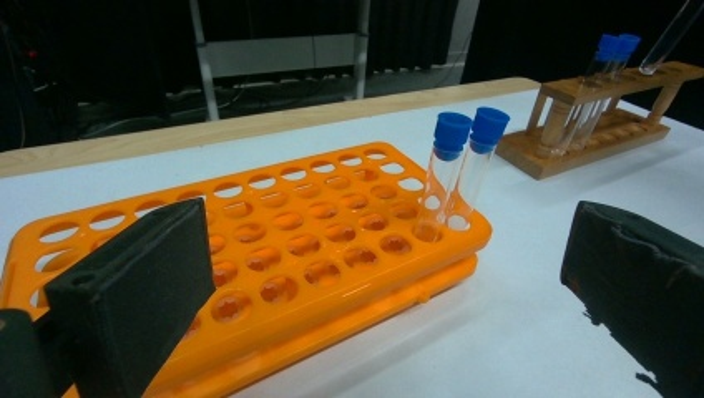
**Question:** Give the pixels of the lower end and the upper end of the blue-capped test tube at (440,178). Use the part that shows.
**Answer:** (424,240) and (457,113)

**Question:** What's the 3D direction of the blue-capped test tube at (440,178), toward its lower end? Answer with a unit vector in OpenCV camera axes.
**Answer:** [-0.05, 0.76, 0.65]

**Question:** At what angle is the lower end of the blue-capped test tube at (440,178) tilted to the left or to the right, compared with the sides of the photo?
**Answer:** 15 degrees to the left

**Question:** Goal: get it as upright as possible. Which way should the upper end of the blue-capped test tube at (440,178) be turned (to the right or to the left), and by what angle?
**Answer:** 0 degrees

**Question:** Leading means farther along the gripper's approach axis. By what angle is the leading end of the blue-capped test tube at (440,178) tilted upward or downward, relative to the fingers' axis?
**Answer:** 68 degrees downward

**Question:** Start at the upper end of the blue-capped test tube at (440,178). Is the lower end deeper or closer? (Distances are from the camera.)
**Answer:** deeper

